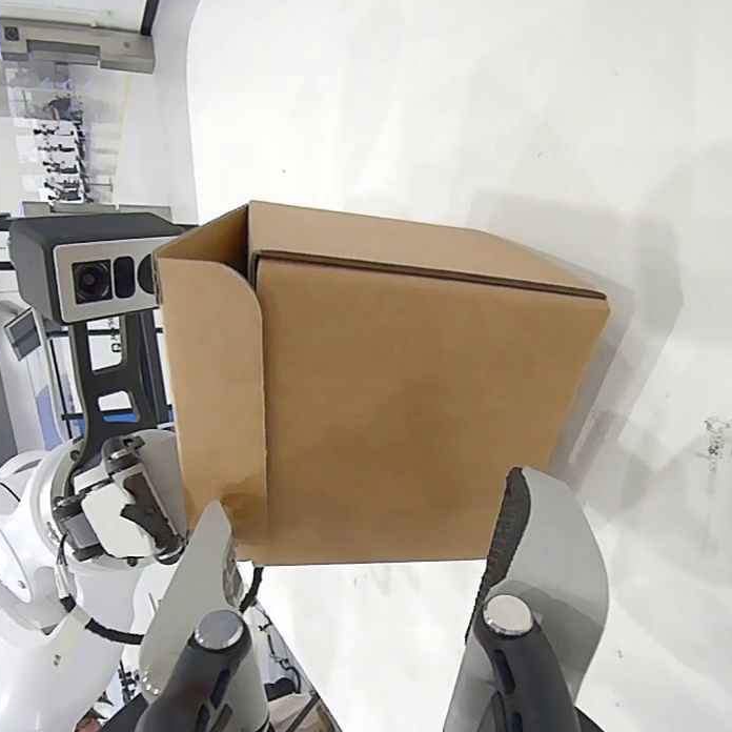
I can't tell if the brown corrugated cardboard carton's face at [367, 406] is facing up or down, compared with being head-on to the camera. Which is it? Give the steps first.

Normal (right, down, forward): x=0.19, y=0.36, z=-0.91
Result: Down.

